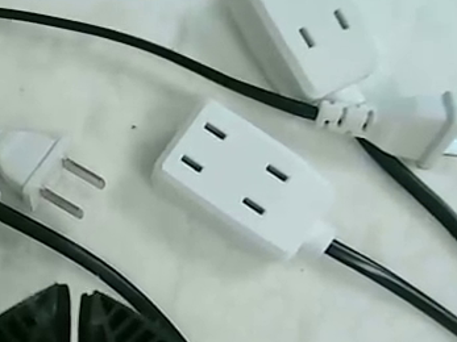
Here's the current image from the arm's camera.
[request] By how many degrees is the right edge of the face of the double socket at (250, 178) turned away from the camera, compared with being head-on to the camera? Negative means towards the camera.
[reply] 13
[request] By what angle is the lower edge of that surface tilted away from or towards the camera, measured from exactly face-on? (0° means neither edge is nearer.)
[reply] Towards by 15 deg.
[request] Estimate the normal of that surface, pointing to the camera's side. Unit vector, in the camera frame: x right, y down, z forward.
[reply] [0.18, -0.27, -0.95]
